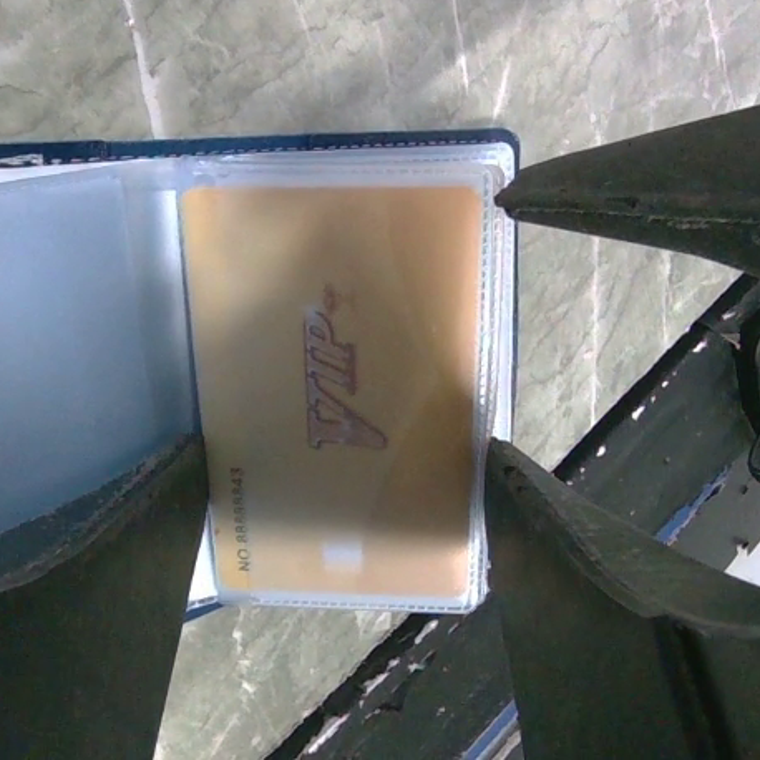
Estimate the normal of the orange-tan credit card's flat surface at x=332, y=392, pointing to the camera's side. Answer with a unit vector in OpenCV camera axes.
x=-0.06, y=0.33, z=-0.94
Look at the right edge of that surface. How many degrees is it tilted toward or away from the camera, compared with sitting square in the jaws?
Toward the camera by 3 degrees.
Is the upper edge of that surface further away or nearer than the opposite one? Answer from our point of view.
Nearer.
